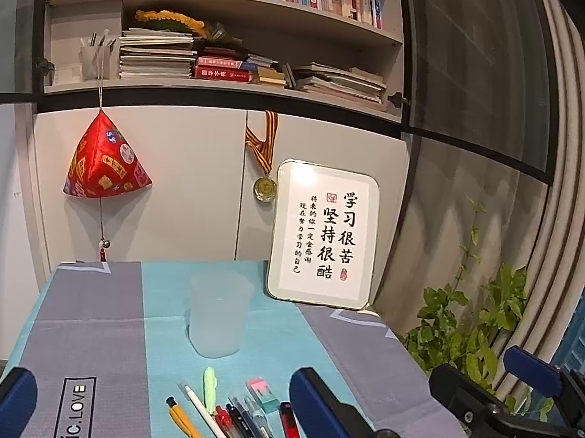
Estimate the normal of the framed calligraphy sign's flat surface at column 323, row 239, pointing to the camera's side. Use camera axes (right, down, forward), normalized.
(0.15, -0.13, -0.98)
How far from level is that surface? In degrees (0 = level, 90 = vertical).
65 degrees.
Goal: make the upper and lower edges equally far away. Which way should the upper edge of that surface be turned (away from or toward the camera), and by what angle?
Turn it 4 degrees toward the camera.
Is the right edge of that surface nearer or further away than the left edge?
Further away.
